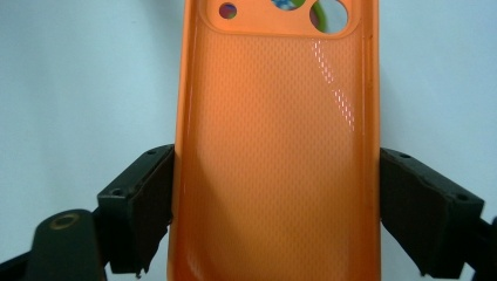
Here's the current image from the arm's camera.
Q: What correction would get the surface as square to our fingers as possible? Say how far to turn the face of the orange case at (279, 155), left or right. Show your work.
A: Normal (right, down, forward): (0.02, -0.14, -0.99)
Fingers: (0.00, -0.31, 0.95)
Result: turn it 1° left
